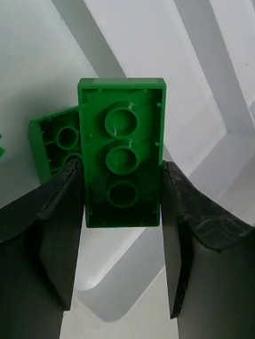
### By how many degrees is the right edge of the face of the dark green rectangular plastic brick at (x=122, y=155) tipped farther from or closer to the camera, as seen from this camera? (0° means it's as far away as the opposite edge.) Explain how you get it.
Normal (right, down, forward): [0.06, 0.45, -0.89]
Result: farther by 3°

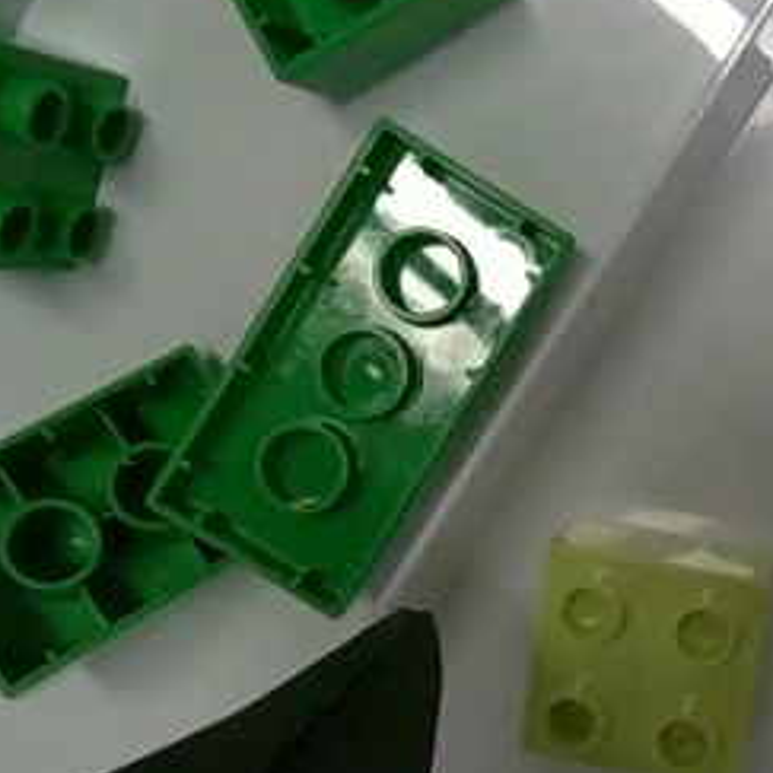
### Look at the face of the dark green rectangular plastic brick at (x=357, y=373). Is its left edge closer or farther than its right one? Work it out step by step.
Normal (right, down, forward): [-0.25, -0.01, -0.97]
Result: farther

